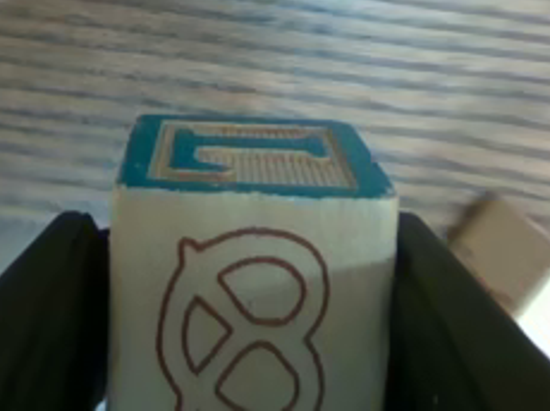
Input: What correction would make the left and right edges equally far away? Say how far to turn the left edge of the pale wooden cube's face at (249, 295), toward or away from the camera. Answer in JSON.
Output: {"turn": "away", "degrees": 2}
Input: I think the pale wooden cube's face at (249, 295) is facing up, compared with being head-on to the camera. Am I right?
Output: Nope.
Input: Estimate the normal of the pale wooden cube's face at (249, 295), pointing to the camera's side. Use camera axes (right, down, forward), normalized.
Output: (0.06, 0.34, -0.94)
